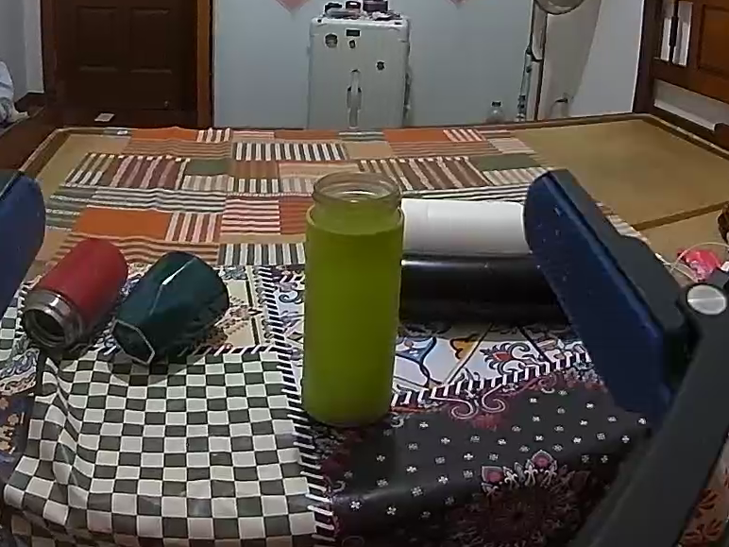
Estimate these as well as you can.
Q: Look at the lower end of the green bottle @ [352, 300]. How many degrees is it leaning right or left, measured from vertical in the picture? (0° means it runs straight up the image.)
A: 2° left
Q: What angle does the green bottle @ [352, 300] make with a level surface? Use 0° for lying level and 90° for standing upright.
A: 88°
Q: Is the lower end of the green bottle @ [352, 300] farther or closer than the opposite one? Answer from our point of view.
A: farther
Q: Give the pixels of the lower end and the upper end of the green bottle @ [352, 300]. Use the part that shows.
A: [346, 426] and [355, 173]
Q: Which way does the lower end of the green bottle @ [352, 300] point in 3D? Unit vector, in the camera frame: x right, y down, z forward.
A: (-0.02, 0.89, 0.46)
